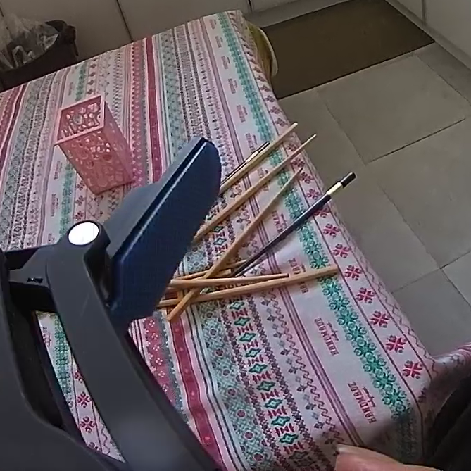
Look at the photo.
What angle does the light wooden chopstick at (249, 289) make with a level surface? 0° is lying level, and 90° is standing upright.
1°
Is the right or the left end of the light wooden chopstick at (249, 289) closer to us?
the right end
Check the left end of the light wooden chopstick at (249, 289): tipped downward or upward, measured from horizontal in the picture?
downward
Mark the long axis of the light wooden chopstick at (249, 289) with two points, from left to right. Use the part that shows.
(159, 303) and (338, 267)
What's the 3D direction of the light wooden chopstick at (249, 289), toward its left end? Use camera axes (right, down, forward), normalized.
[-0.95, 0.24, 0.21]
